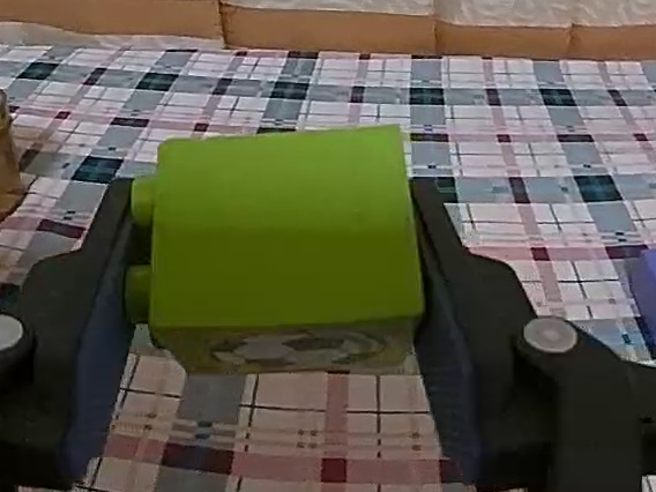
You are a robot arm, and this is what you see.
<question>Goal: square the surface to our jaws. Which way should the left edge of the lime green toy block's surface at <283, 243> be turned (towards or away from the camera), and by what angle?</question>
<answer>turn it 2 deg towards the camera</answer>
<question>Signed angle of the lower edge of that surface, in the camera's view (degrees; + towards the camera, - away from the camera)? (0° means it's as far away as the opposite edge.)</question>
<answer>22</answer>
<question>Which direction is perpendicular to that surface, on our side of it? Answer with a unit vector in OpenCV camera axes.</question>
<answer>x=0.04, y=-0.37, z=-0.93</answer>
